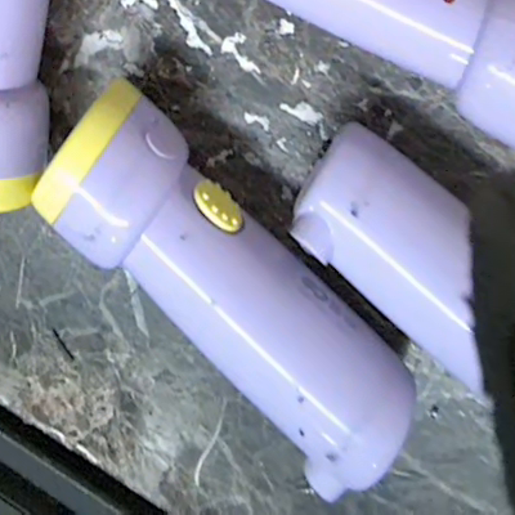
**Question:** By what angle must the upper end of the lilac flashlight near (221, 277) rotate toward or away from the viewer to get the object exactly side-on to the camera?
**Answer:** turn it 12 deg away from the viewer

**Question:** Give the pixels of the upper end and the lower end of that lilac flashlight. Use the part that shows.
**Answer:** (76, 125) and (394, 459)

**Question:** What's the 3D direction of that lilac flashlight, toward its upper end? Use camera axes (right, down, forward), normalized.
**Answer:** (-0.75, -0.63, -0.21)

